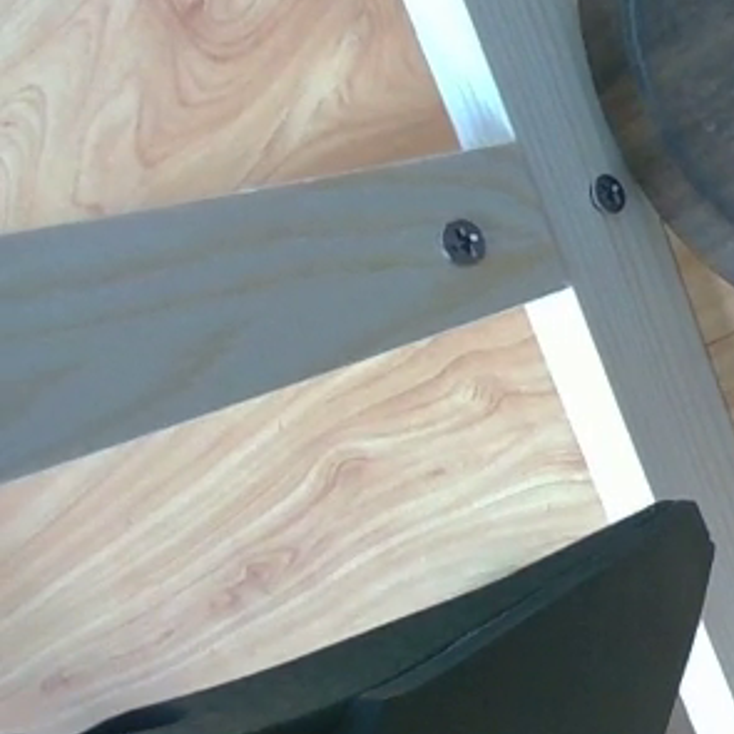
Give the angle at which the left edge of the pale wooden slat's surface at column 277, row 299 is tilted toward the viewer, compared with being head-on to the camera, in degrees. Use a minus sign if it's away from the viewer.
29
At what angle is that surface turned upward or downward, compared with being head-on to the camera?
8° up.
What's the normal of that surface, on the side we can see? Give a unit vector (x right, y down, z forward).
(0.53, -0.08, -0.84)
